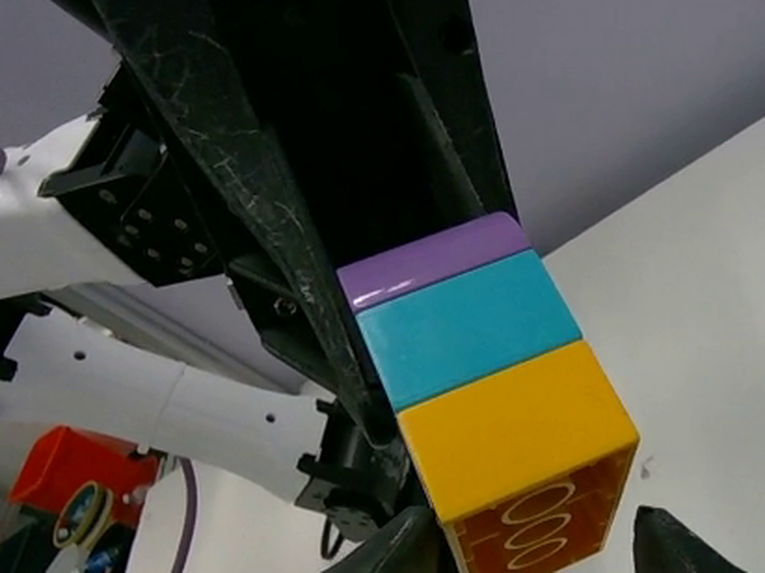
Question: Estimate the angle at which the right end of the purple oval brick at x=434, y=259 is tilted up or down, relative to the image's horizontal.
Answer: Up by 20°

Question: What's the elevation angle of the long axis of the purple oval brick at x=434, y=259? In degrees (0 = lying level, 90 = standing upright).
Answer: 28°

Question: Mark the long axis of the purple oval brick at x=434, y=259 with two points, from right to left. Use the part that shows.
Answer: x=522, y=227 and x=345, y=292

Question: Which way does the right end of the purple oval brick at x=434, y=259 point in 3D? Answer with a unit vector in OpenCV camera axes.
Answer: [0.93, -0.36, 0.03]

